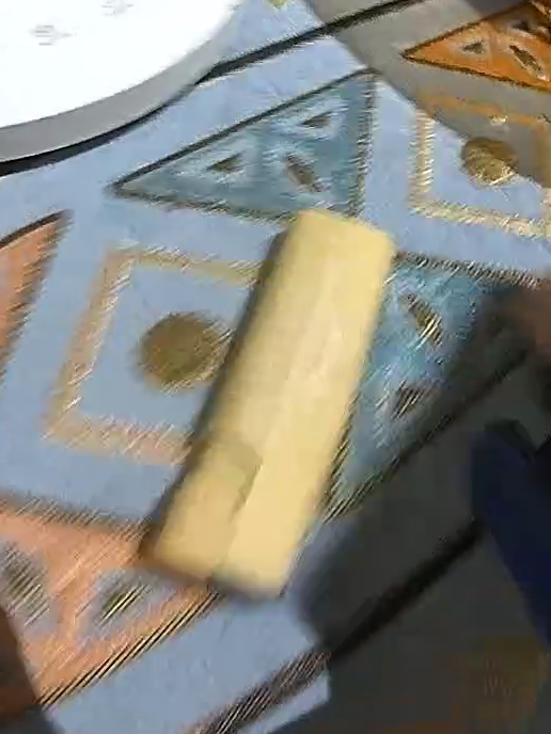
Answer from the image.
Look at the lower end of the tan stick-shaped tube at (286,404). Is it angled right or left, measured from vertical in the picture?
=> left
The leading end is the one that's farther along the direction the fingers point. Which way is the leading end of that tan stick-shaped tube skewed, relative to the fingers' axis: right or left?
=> right
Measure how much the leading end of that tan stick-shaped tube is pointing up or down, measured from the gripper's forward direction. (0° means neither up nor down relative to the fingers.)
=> 39° up
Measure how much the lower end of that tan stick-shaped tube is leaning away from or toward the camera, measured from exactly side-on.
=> 25° toward the camera
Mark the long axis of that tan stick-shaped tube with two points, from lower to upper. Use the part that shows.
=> (219,588) and (345,217)
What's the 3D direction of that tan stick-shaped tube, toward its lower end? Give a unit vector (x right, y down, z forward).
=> x=-0.30, y=0.85, z=-0.43
